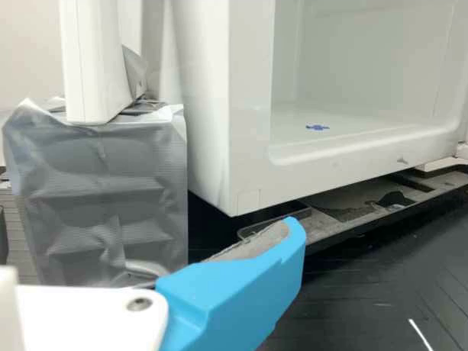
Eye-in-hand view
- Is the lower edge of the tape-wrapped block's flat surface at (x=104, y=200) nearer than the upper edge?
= no
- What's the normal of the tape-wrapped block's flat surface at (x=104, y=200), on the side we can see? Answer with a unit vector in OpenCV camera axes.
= [0.18, 0.32, -0.93]
